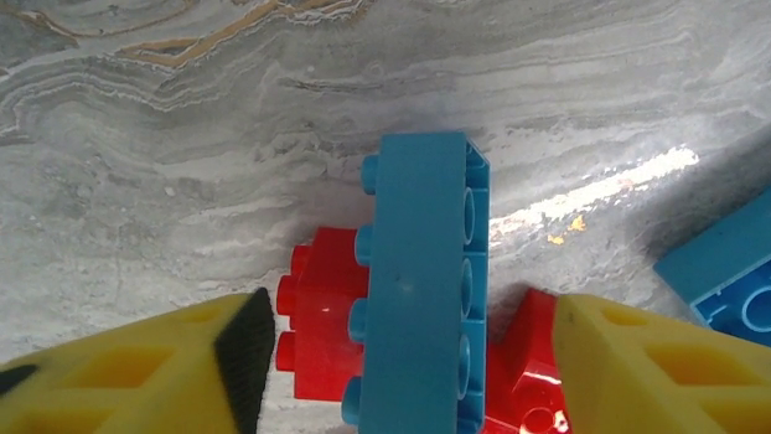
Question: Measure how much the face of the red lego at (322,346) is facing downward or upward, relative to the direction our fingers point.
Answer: 12 degrees upward

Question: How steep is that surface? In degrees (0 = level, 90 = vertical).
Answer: 5 degrees

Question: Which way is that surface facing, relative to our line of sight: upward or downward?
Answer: downward

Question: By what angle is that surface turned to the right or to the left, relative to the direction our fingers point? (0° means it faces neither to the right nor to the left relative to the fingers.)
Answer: 4 degrees to the left

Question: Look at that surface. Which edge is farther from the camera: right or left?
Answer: the left edge

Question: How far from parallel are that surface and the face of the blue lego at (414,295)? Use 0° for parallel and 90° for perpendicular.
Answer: 30 degrees

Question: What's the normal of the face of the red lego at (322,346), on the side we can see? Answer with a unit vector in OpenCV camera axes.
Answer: (-0.11, 0.39, -0.91)

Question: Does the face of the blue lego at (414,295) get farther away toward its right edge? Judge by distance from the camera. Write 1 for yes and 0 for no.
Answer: 0

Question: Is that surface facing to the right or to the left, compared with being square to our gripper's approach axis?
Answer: to the left

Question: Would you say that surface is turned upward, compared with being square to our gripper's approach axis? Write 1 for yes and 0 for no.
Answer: 1

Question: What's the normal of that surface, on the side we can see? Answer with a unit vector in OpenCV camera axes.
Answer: (-0.32, -0.08, -0.94)

